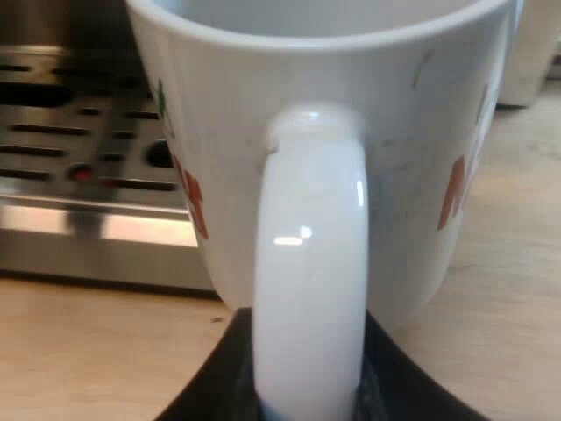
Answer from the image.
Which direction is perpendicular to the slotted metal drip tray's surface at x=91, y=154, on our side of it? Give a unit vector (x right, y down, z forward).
[-0.02, -0.64, -0.77]
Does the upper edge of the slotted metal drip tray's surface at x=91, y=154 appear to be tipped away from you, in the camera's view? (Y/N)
Y
